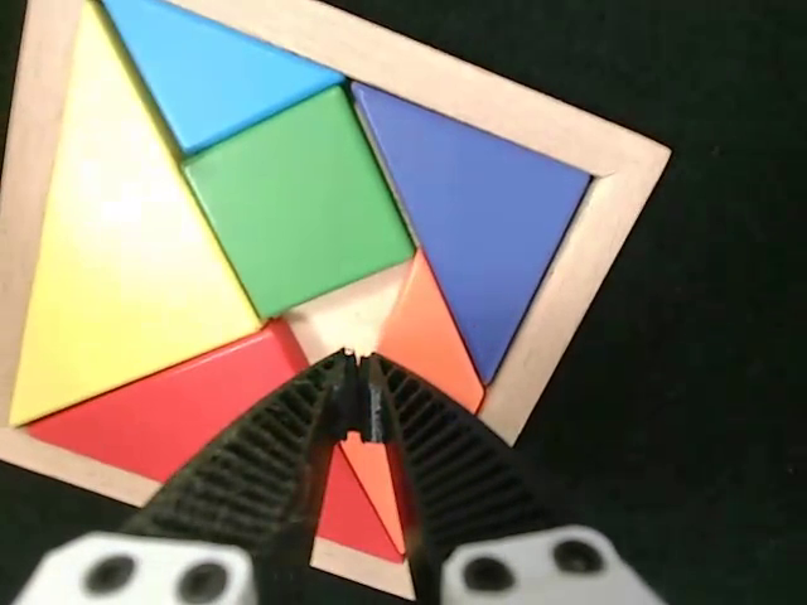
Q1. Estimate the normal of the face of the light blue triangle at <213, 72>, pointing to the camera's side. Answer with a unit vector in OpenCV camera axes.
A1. [-0.06, 0.34, -0.94]

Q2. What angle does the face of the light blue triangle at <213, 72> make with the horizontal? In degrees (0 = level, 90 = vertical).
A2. 2°

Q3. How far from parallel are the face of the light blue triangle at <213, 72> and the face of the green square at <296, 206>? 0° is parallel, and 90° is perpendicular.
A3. 1°

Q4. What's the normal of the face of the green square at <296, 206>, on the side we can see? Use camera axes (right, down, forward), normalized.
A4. [-0.04, 0.34, -0.94]

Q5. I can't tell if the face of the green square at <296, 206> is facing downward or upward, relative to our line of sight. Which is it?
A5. down

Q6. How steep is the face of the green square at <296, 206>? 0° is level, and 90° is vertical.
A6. 1°

